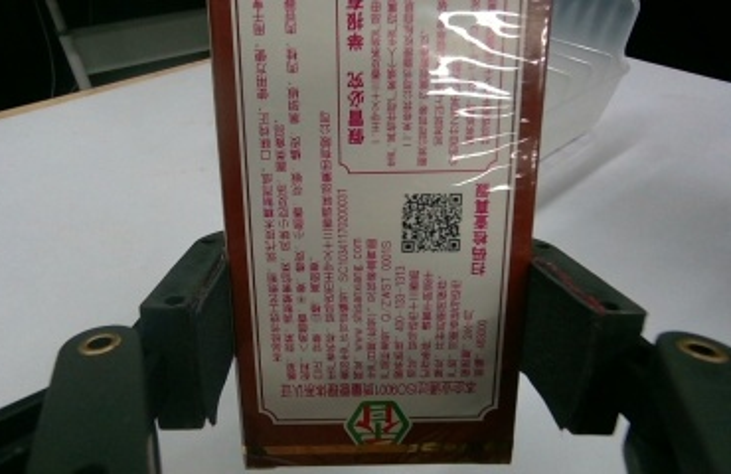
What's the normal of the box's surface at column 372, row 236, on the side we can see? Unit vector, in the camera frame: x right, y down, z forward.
(0.07, 0.18, -0.98)
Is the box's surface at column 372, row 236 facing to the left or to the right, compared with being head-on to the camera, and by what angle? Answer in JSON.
{"direction": "right", "degrees": 5}
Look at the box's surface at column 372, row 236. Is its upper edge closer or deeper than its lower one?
Closer.
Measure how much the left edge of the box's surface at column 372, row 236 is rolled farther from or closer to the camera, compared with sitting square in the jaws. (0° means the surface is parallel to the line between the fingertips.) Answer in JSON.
{"direction": "farther", "degrees": 1}
